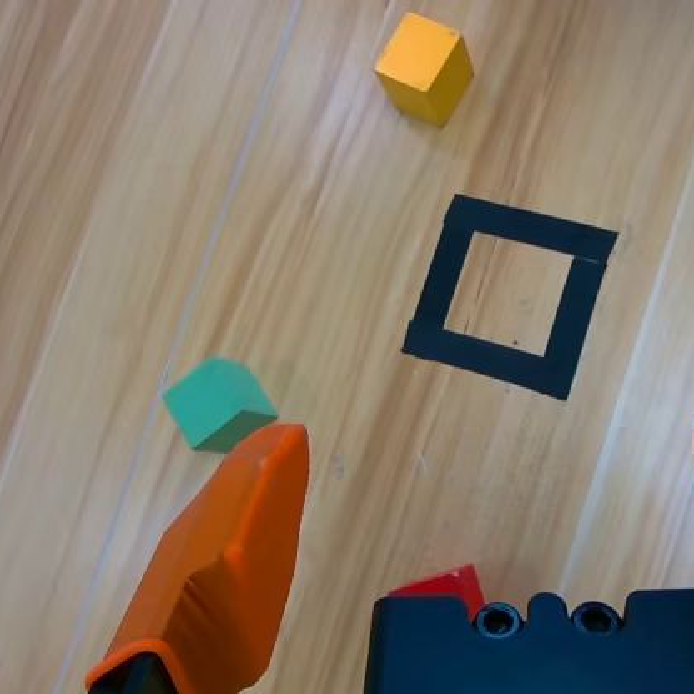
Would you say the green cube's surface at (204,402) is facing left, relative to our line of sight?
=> yes
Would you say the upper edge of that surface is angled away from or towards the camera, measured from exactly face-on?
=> away
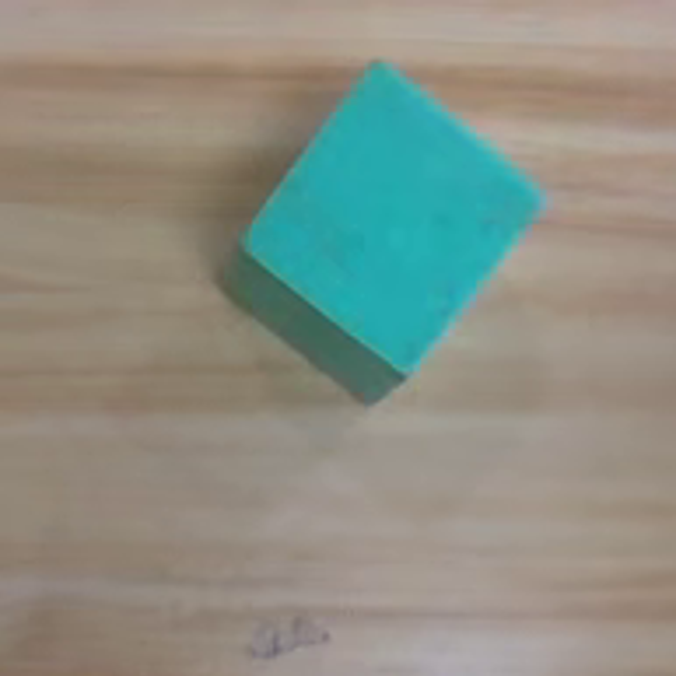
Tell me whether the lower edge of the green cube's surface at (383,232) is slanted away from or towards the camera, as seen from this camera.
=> towards
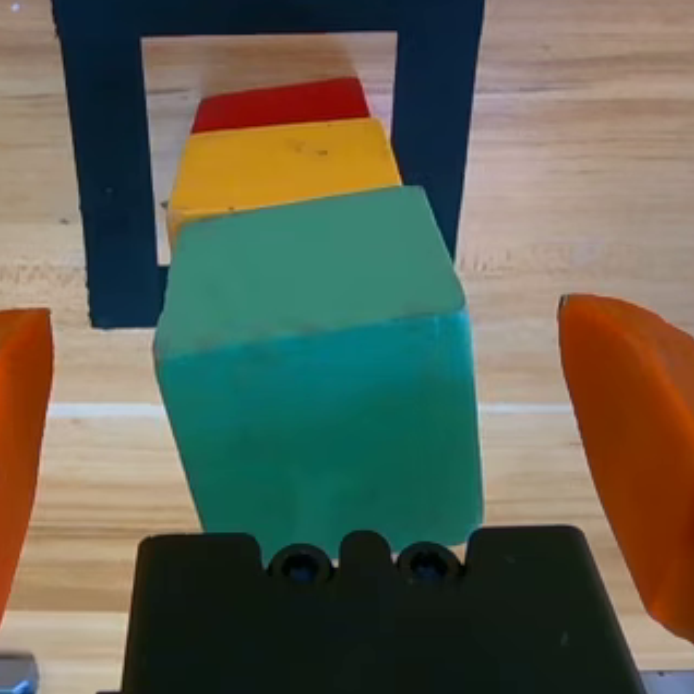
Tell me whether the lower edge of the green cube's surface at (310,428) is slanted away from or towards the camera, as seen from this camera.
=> away
